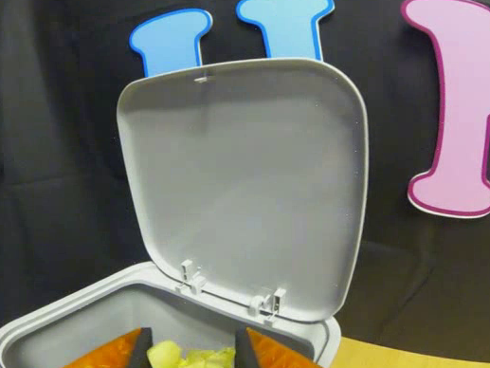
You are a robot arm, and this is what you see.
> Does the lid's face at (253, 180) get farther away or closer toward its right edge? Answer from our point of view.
Closer
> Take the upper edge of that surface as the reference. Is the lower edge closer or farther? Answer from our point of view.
Farther
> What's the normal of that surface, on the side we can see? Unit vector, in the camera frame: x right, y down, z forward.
[-0.50, 0.30, -0.81]
